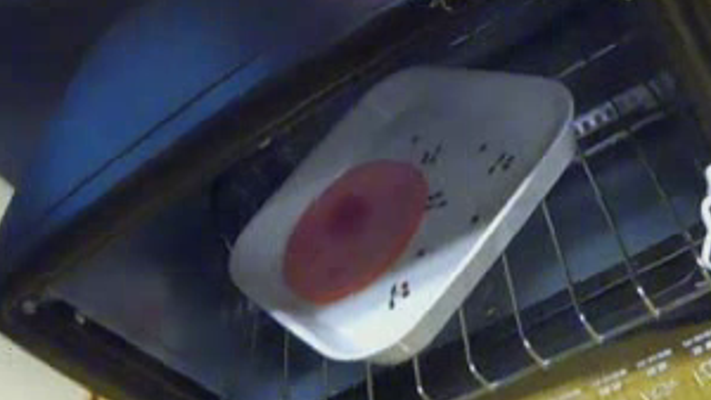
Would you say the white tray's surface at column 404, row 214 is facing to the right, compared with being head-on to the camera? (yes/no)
No.
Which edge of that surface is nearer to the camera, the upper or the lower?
The lower edge.
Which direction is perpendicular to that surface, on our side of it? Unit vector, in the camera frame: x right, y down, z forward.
x=-0.60, y=-0.58, z=-0.56
